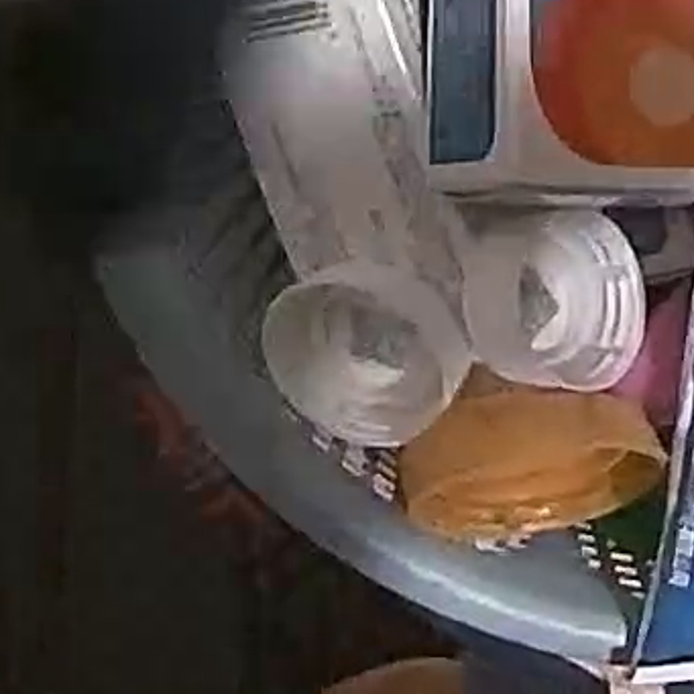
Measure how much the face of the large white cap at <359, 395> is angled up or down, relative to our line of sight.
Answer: 14 degrees down
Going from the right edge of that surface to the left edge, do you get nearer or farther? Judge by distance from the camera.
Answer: farther
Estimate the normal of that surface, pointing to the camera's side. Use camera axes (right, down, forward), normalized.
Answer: (-0.27, 0.20, -0.94)
